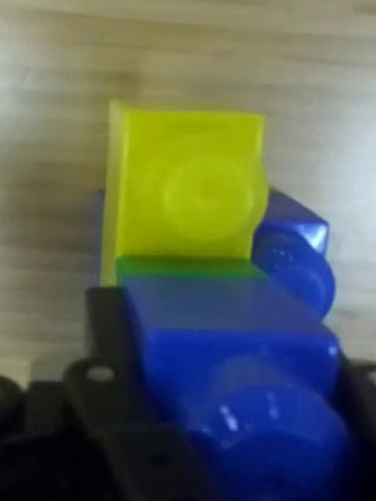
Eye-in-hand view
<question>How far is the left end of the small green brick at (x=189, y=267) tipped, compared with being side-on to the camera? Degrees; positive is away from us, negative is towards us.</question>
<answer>-5</answer>
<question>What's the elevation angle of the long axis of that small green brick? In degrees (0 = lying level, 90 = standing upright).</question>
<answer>6°</answer>
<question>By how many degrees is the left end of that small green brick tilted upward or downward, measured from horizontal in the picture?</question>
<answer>Up by 2°</answer>
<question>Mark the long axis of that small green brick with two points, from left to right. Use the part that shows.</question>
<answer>(x=116, y=264) and (x=264, y=270)</answer>
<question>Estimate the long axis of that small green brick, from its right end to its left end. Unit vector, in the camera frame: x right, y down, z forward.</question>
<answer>(-1.00, -0.03, -0.09)</answer>
